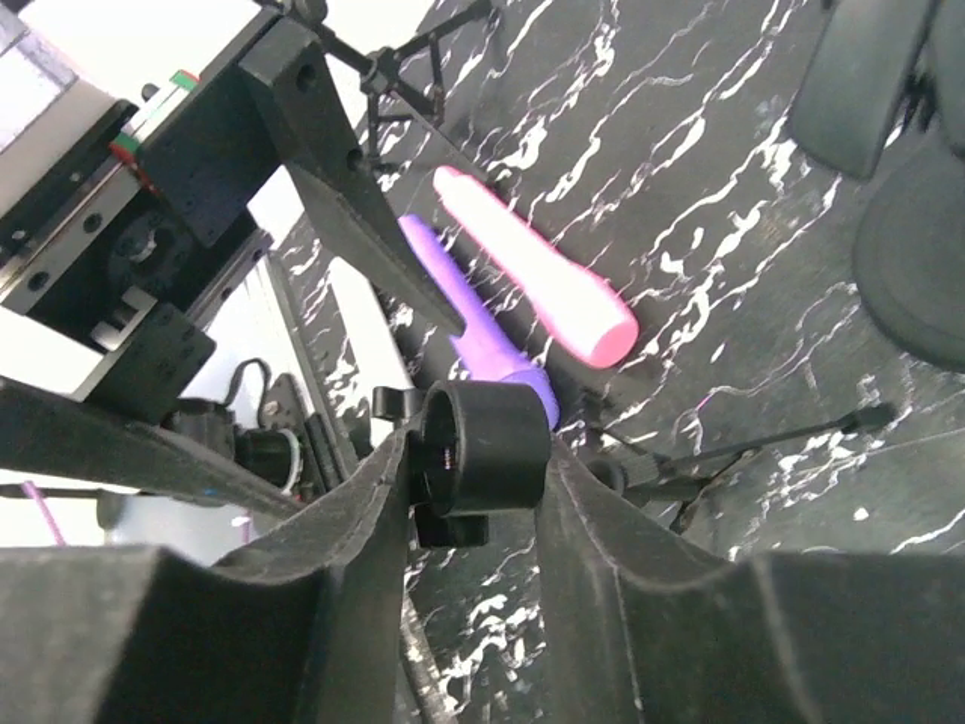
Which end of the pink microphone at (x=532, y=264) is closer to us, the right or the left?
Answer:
Right.
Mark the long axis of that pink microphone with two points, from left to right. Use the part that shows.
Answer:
(x=437, y=169) and (x=625, y=356)
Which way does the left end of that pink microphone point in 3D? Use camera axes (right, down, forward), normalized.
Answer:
x=-0.44, y=-0.60, z=0.67
